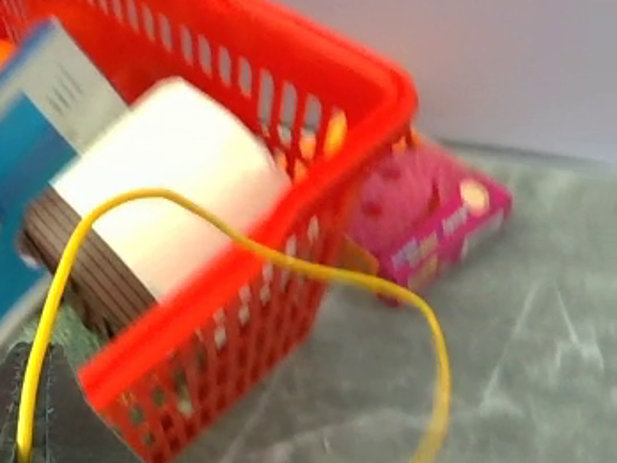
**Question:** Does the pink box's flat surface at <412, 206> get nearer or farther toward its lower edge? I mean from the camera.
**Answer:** nearer

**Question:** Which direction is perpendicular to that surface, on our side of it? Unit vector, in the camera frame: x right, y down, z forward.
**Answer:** [-0.02, -0.57, -0.82]

